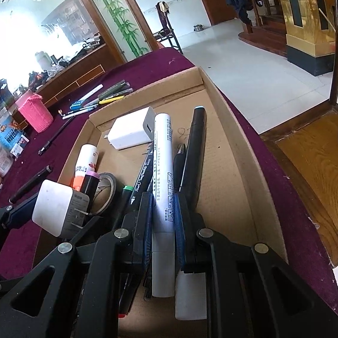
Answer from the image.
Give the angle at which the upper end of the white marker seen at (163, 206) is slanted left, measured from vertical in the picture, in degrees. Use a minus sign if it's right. -1
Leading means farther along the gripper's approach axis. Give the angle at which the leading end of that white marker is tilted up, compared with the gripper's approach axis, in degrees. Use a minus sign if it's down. 44
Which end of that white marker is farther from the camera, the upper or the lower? The upper end.
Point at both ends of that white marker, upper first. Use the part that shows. (164, 113) and (162, 297)
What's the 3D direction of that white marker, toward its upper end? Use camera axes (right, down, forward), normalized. (-0.01, -0.90, 0.44)
